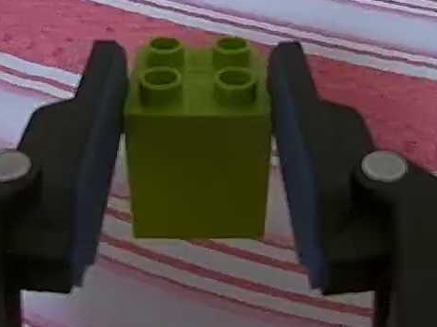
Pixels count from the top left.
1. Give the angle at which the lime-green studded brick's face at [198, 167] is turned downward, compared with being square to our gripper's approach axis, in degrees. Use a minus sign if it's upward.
7
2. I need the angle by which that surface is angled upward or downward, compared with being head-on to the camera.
47 degrees down
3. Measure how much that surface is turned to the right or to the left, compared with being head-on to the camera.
2 degrees left
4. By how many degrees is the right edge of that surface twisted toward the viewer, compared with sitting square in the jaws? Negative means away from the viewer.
2
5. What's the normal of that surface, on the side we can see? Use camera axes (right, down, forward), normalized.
(0.00, 0.73, -0.68)
